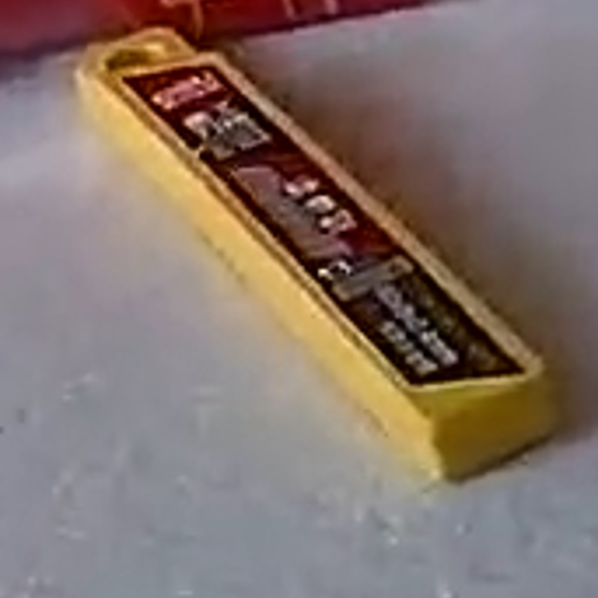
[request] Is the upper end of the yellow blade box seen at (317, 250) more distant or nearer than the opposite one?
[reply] More distant.
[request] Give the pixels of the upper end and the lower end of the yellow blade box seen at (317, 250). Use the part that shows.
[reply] (116, 38) and (517, 466)
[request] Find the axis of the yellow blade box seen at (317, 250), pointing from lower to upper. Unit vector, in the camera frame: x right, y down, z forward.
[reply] x=-0.42, y=-0.48, z=0.77
